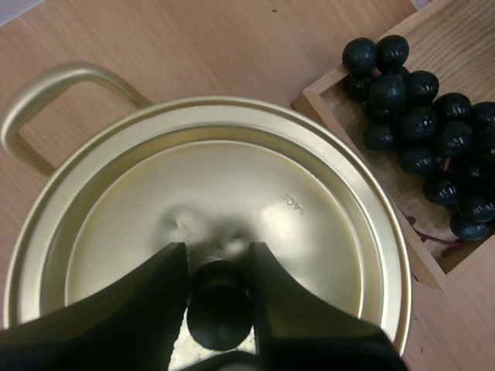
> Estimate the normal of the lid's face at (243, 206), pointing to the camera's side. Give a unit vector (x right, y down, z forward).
[0.07, 0.01, -1.00]
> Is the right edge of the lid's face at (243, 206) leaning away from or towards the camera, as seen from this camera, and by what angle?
away by 3 degrees
